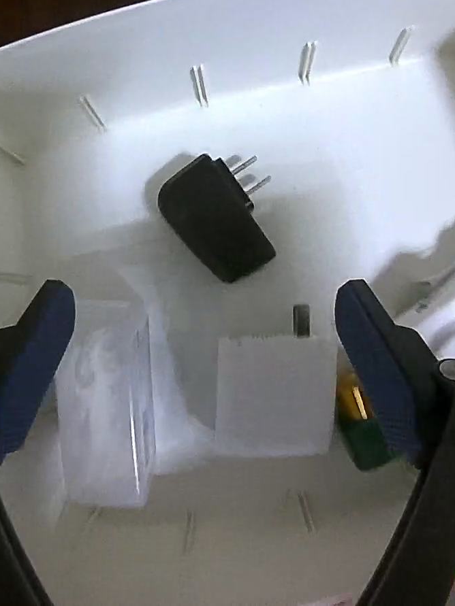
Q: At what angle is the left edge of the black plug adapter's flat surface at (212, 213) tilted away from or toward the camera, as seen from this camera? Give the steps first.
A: Normal (right, down, forward): [-0.08, 0.14, -0.99]
Result: 7° away from the camera
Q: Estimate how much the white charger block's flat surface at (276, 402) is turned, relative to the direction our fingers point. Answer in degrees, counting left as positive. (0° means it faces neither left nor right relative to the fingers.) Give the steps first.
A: Normal (right, down, forward): [-0.02, 0.02, -1.00]
Fingers: [-0.07, -0.54, 0.84]
Result: 6
